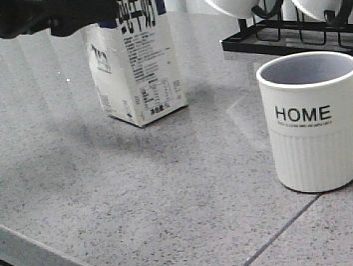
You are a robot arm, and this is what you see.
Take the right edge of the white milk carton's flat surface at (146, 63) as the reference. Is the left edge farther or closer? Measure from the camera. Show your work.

Normal (right, down, forward): [0.60, 0.32, -0.73]
Result: closer

